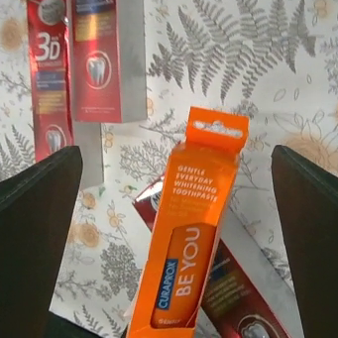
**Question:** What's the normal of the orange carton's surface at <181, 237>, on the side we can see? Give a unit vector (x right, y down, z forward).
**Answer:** [-0.01, 0.39, -0.92]

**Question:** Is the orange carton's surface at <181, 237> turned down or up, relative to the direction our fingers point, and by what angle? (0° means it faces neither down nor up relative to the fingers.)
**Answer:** Up by 36°.

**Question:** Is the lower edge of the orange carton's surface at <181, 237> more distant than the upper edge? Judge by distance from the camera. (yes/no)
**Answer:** Yes.

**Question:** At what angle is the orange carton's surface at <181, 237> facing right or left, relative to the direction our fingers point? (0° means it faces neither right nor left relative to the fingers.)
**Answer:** Right by 2°.

